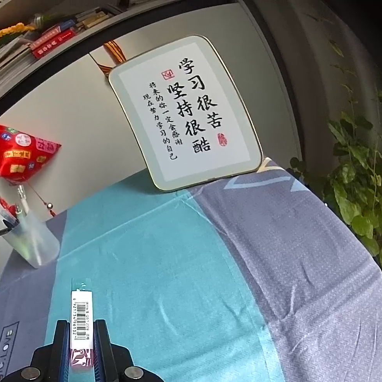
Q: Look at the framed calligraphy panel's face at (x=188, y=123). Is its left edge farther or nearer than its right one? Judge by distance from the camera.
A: Farther.
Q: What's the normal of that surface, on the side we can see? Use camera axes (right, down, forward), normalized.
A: (-0.15, 0.14, -0.98)
